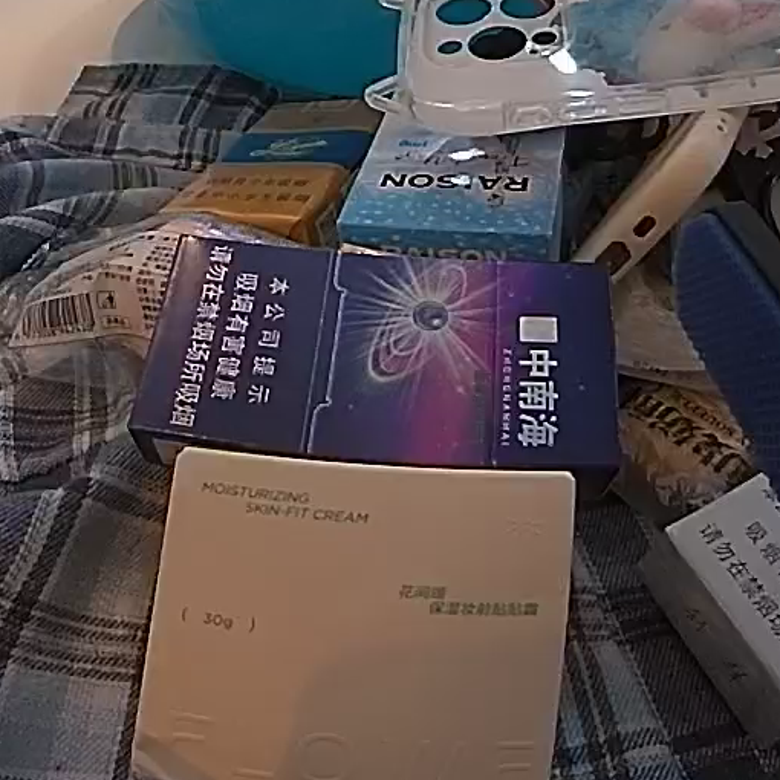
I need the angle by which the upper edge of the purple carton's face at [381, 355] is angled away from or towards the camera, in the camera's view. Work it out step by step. Normal (right, down, forward): x=0.03, y=-0.44, z=-0.90
Result: 28° away from the camera
